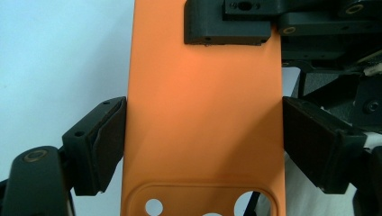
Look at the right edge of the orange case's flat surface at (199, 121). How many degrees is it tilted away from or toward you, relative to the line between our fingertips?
0 degrees
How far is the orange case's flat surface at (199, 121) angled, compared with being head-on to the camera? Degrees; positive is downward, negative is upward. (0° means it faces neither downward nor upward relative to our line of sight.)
-6
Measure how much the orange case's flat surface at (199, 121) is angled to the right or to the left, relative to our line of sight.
3 degrees to the right
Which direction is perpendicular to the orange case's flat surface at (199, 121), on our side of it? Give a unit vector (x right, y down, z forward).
(0.01, -0.18, -0.98)
